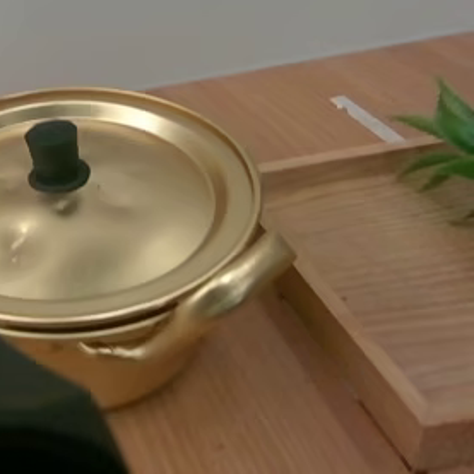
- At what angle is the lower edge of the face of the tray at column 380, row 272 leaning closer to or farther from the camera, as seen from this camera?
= 49° closer to the camera
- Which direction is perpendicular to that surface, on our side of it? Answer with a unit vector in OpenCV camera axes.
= [0.07, -0.76, -0.64]
